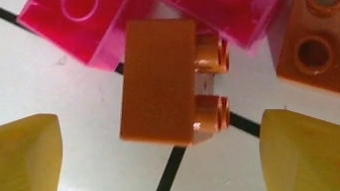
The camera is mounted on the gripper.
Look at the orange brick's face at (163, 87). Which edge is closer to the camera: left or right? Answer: The right edge.
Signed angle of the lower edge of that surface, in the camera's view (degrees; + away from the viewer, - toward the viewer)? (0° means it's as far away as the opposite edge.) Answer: -2
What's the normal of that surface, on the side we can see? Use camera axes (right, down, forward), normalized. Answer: x=-0.26, y=-0.02, z=-0.97
